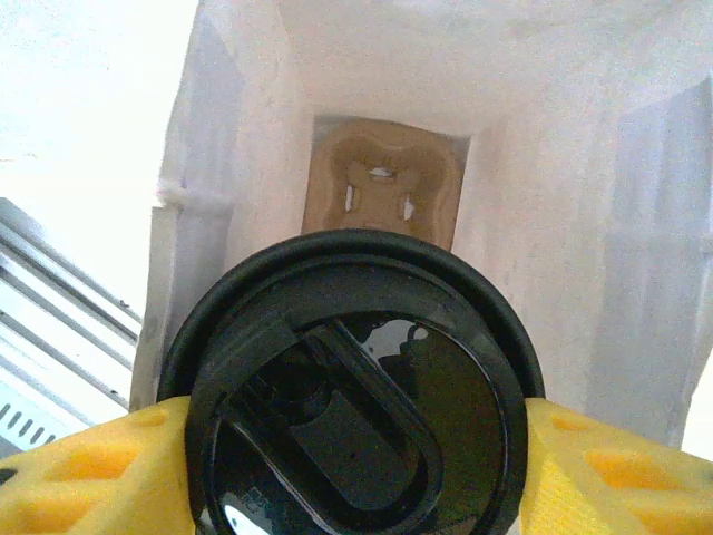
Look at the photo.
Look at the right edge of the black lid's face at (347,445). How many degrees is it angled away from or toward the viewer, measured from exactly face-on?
4 deg away.
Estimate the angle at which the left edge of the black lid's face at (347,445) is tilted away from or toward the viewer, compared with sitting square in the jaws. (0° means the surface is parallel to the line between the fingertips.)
5 deg toward.
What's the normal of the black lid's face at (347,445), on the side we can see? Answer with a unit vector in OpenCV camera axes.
[0.09, 0.00, -1.00]
